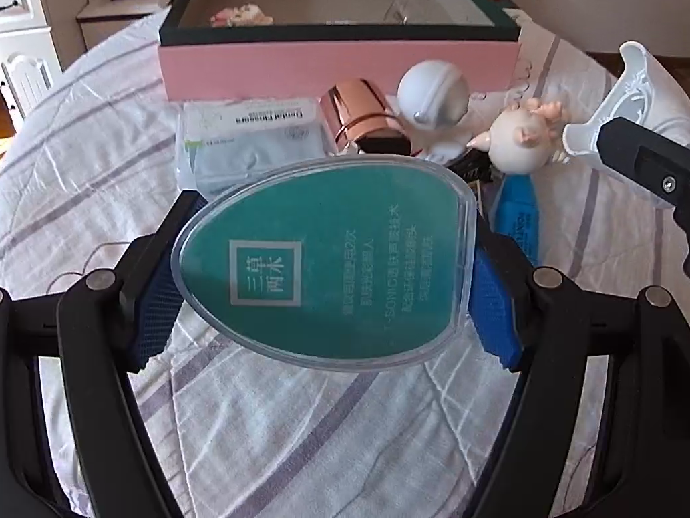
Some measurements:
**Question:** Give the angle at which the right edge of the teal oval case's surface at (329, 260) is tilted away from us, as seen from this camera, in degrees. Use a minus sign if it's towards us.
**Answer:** 3

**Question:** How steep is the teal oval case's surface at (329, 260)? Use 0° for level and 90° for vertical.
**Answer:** 34 degrees

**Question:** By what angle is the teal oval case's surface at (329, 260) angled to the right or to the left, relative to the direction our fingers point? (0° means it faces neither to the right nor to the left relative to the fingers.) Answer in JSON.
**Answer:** {"direction": "right", "degrees": 1}

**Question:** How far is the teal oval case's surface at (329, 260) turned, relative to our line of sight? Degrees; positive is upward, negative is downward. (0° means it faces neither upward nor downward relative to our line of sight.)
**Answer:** -1

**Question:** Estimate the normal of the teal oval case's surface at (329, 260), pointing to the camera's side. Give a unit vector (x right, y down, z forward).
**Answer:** [0.10, 0.02, -1.00]

